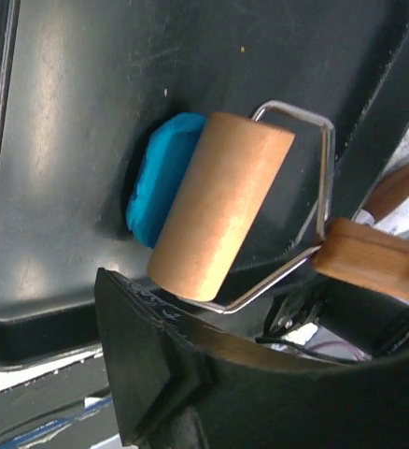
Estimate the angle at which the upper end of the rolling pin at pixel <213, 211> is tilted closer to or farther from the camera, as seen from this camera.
12 degrees closer to the camera
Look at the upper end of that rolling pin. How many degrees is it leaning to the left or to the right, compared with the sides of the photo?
24 degrees to the right
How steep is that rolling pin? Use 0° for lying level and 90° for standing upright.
2 degrees
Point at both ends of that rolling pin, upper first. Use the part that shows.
<253, 120> and <176, 295>
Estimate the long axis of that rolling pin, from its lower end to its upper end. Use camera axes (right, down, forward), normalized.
x=0.36, y=-0.91, z=-0.22
